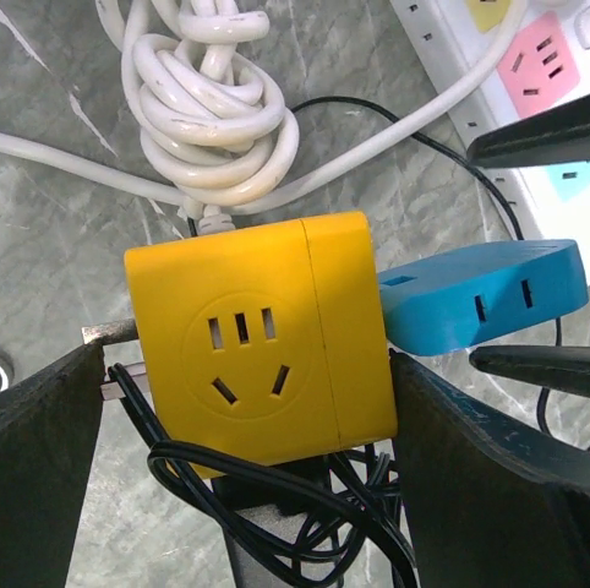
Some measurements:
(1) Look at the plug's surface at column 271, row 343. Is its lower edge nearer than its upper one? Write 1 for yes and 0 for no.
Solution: 0
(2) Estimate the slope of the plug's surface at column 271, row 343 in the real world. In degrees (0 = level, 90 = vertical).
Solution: 11 deg.
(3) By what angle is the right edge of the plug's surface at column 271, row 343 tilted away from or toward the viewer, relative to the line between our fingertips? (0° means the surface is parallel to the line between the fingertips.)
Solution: 5 deg away from the viewer.
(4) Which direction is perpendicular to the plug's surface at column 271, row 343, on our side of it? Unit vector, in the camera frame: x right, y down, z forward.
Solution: x=0.13, y=0.08, z=-0.99
